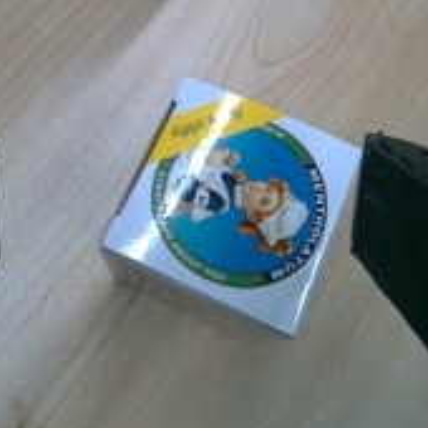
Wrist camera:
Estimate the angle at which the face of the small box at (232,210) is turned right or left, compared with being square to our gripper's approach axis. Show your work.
Normal (right, down, forward): (0.13, -0.22, -0.97)
Fingers: (-0.16, -0.44, 0.88)
Result: left by 3°
